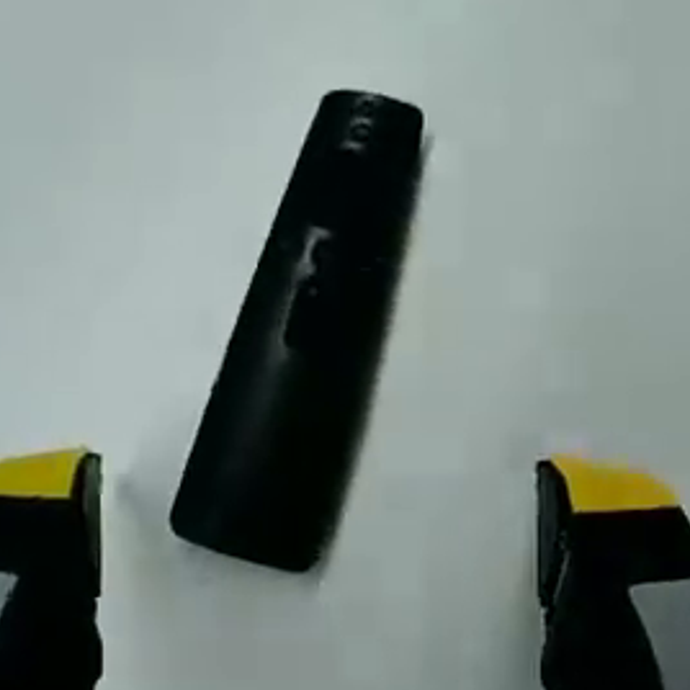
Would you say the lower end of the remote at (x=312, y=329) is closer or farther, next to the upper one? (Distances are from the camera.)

Closer

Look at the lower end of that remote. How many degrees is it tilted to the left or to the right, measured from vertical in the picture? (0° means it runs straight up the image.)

To the left by 16°

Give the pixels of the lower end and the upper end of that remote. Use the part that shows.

(x=242, y=559) and (x=378, y=94)

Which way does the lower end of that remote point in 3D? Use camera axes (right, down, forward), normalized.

(-0.24, 0.93, -0.28)

